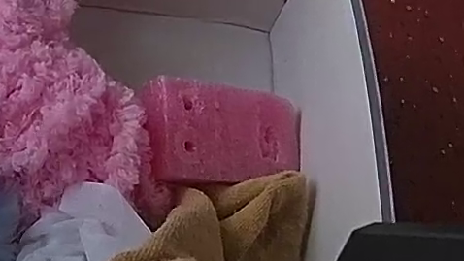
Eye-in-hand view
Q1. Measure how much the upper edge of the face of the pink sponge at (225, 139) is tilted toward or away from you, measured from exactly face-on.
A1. Away by 15 deg

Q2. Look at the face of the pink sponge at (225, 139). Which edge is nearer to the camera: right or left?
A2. Left

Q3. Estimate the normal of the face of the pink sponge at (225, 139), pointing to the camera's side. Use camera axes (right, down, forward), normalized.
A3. [0.59, -0.22, -0.78]

